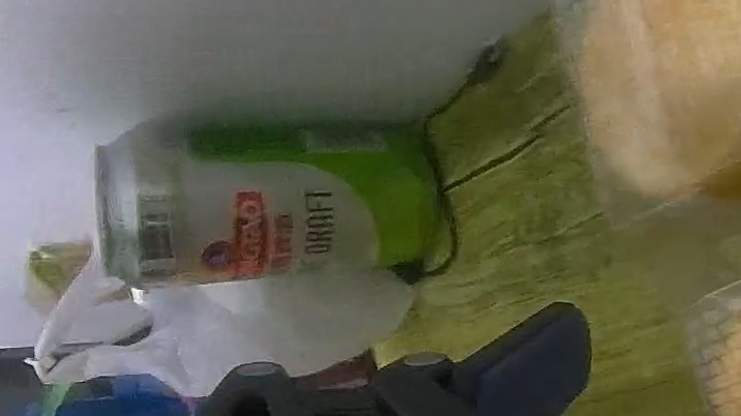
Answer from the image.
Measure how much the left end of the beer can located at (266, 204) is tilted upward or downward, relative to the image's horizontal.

1 deg downward

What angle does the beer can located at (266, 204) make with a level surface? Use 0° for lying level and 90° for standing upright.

89 deg

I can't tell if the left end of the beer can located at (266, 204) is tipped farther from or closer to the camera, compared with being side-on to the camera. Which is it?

Closer to the camera

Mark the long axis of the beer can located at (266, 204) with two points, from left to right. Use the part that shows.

(97, 207) and (440, 198)

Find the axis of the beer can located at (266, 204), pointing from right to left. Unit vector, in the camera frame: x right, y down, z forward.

x=-0.91, y=0.04, z=-0.40

